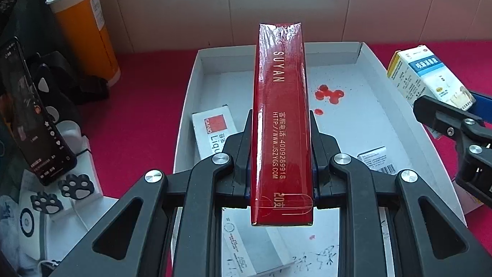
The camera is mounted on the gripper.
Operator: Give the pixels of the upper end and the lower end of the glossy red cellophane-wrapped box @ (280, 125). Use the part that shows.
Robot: (279, 23) and (281, 226)
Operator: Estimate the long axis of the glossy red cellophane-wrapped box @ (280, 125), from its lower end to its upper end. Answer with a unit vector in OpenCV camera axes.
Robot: x=0.05, y=-0.97, z=0.22
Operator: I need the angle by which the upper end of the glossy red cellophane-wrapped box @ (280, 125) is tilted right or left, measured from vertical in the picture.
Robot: 1 degree left
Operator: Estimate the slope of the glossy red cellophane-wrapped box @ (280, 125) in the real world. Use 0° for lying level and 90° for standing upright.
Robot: 19 degrees
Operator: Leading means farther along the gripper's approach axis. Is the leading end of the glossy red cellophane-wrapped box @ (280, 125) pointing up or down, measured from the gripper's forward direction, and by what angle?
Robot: 43 degrees up
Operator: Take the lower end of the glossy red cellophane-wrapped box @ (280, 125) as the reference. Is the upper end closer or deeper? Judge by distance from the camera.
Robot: deeper
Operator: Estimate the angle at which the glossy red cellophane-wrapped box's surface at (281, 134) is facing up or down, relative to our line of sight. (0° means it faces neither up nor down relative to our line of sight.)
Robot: 14 degrees up
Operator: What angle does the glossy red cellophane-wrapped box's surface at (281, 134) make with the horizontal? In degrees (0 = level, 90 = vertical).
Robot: 19 degrees
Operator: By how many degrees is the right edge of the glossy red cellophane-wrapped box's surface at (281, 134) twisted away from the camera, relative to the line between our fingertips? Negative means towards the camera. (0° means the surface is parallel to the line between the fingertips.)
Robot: 5
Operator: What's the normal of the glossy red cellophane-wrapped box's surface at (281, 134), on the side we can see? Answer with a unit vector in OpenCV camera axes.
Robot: x=-0.04, y=-0.22, z=-0.97
